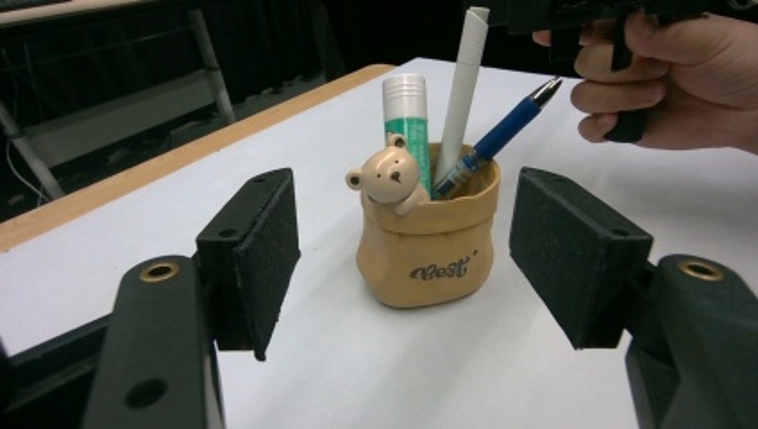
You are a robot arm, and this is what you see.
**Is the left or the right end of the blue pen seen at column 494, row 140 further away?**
left

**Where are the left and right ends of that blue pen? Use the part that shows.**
column 436, row 194 and column 560, row 79

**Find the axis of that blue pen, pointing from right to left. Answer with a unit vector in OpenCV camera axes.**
x=-0.61, y=0.61, z=0.51

